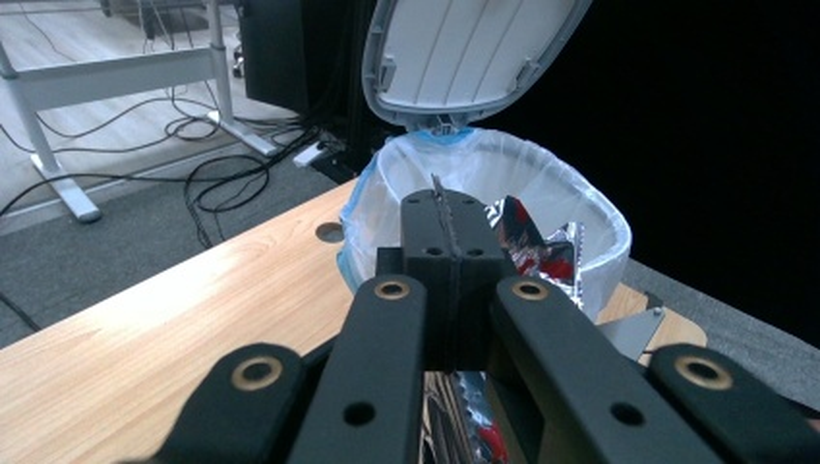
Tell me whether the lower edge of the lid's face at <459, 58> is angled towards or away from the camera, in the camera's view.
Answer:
away
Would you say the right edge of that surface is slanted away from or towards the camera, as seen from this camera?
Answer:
away
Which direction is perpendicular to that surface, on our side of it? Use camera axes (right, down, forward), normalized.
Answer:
(0.35, 0.83, -0.43)
